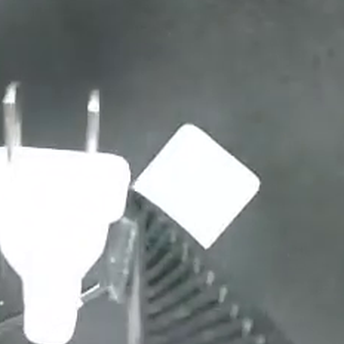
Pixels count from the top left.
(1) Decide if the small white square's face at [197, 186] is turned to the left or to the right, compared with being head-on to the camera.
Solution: right
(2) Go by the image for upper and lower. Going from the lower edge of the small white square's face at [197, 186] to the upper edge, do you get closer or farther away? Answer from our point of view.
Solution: closer
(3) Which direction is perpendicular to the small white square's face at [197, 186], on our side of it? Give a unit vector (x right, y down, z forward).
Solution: x=0.17, y=0.27, z=-0.95
